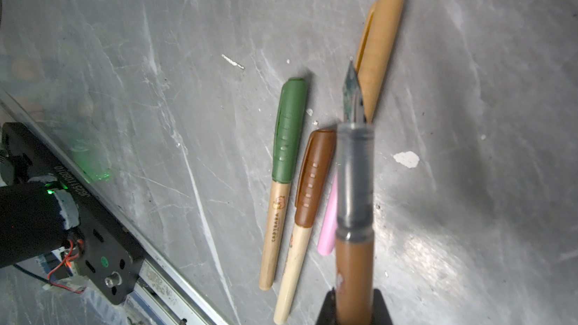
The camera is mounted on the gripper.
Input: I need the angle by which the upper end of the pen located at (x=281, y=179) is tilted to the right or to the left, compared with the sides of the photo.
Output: 8 degrees right
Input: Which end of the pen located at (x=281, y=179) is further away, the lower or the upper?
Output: lower
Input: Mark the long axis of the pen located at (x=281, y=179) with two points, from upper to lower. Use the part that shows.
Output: (x=295, y=76) and (x=266, y=290)
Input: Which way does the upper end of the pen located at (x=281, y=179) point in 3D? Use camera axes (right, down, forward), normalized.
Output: x=0.14, y=-0.94, z=-0.32
